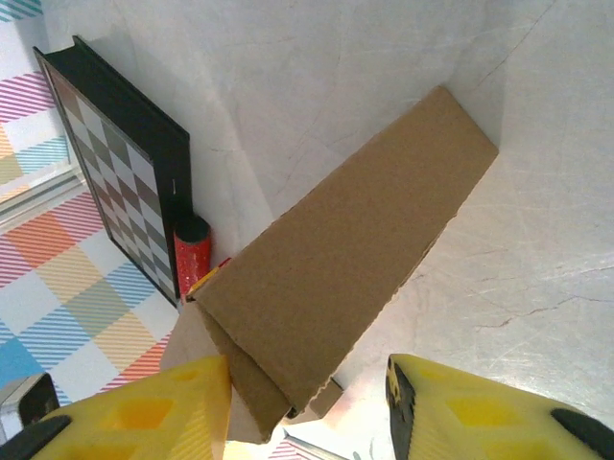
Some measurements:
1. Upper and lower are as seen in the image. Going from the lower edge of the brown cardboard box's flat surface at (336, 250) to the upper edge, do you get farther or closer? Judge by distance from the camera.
farther
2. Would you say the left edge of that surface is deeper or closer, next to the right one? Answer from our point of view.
closer
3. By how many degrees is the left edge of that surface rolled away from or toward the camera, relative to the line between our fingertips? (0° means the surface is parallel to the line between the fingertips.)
21 deg toward
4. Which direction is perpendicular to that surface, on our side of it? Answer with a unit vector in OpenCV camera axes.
(0.35, -0.38, -0.86)
